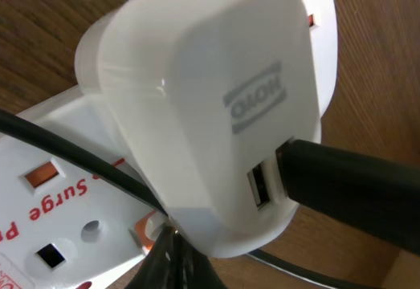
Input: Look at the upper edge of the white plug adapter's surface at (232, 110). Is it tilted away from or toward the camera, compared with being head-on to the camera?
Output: toward
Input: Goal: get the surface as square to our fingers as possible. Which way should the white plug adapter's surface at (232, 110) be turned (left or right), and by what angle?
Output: turn it left by 30°
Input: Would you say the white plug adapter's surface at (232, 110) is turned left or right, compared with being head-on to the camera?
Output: right
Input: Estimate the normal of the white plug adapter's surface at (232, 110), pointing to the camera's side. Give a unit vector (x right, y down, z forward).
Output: (0.58, 0.26, -0.77)
